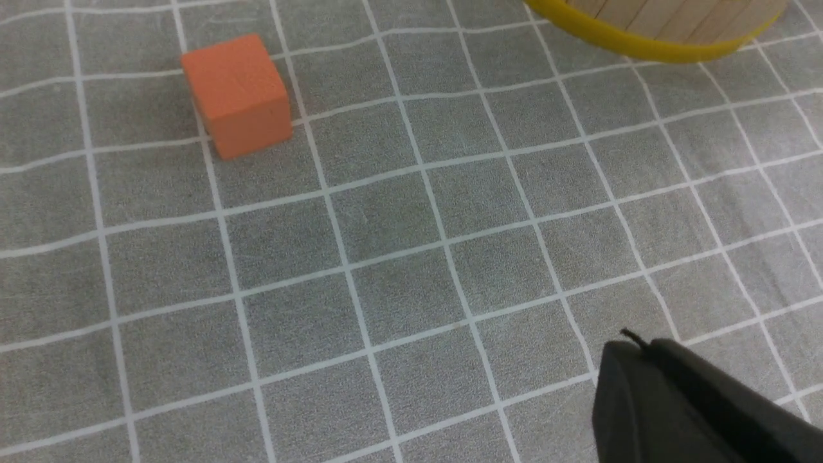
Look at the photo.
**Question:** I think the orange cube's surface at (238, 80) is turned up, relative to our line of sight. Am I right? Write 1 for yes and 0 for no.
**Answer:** 1

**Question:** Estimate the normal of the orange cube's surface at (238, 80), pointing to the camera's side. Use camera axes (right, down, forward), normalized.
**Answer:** x=0.18, y=-0.35, z=-0.92

